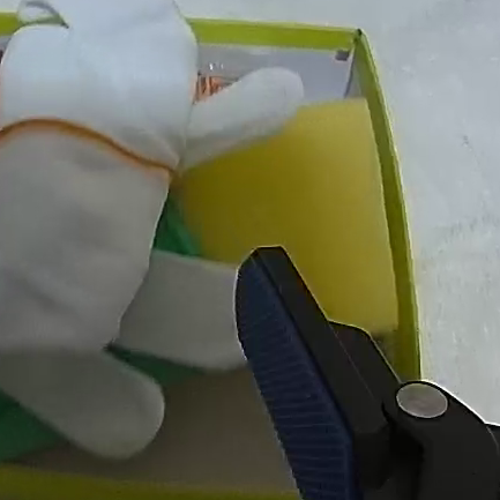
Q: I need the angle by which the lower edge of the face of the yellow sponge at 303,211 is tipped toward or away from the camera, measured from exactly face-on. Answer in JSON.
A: {"direction": "toward", "degrees": 18}
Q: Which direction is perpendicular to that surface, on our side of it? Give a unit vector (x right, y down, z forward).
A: [0.06, -0.26, -0.96]
